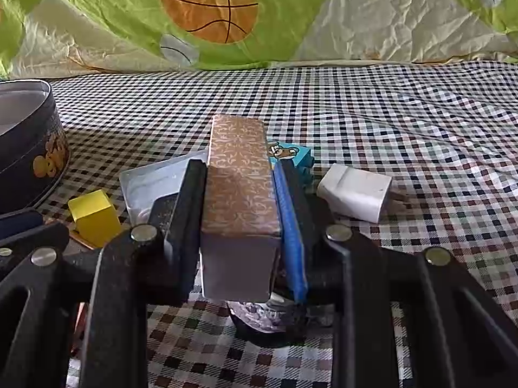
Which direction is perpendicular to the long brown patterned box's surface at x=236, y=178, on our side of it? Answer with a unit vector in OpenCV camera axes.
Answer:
(0.06, -0.79, -0.61)
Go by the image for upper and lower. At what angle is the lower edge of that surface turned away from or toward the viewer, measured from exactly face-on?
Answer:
Toward the viewer by 55 degrees.
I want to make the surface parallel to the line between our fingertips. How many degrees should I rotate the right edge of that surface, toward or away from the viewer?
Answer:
Turn it toward the viewer by 2 degrees.
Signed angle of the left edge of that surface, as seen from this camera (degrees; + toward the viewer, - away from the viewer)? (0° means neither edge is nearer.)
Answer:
3
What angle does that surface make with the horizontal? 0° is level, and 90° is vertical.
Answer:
6 degrees.
